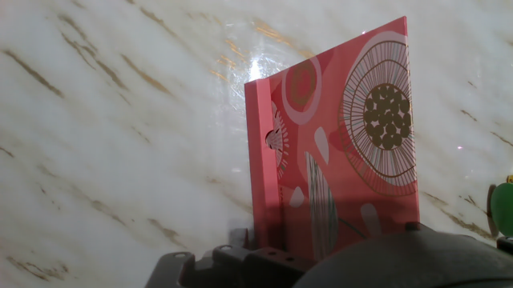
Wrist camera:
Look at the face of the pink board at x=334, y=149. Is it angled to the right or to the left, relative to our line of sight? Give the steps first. Normal (right, down, forward): (-0.92, 0.08, -0.40)
Result: To the left.
